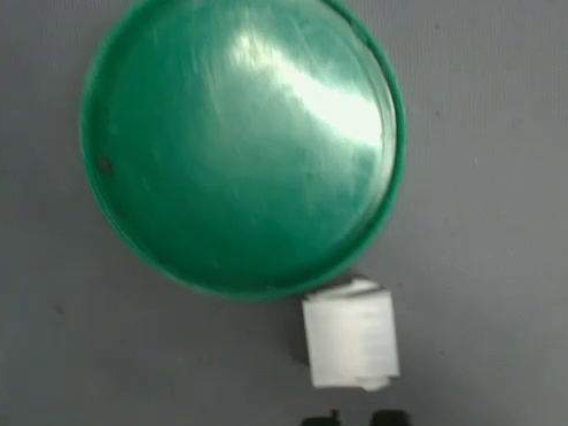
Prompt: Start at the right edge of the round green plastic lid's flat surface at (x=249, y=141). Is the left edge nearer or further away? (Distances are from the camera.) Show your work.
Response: Normal (right, down, forward): (-0.11, 0.07, -0.99)
Result: Further away

